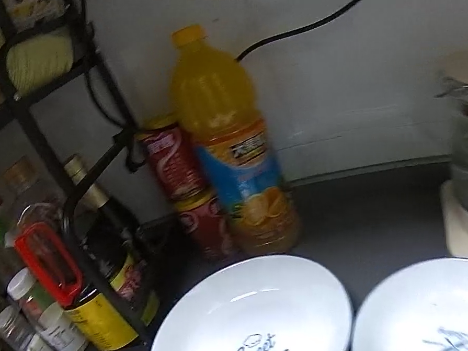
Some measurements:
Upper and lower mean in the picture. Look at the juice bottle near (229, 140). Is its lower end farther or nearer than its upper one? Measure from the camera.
farther
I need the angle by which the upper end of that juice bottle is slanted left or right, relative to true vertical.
right by 1 deg
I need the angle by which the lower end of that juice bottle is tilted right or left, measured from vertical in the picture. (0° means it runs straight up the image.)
right by 22 deg
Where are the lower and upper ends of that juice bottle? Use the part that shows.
(276, 254) and (182, 28)
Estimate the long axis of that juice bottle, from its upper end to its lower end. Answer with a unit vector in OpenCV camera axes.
[0.38, 0.88, 0.30]
